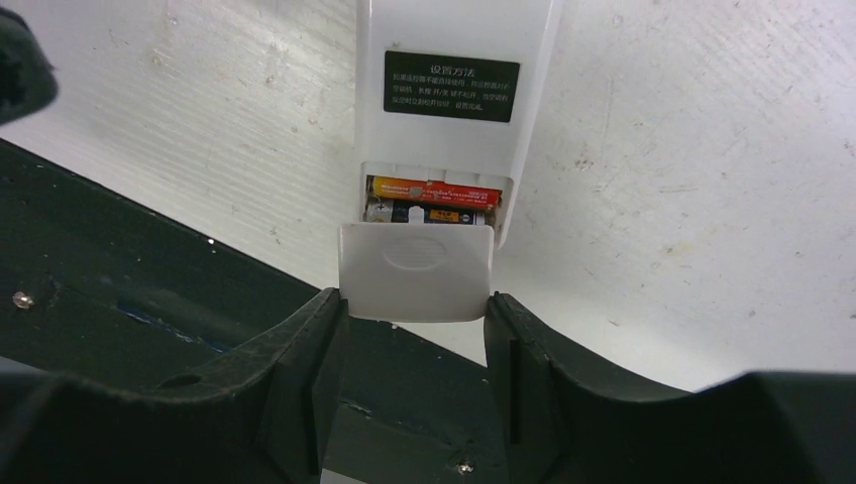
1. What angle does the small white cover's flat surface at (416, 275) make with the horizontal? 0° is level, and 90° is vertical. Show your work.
Normal (right, down, forward): (0.01, 0.29, -0.96)
Up: (-0.04, 0.56, -0.83)
Result: 18°
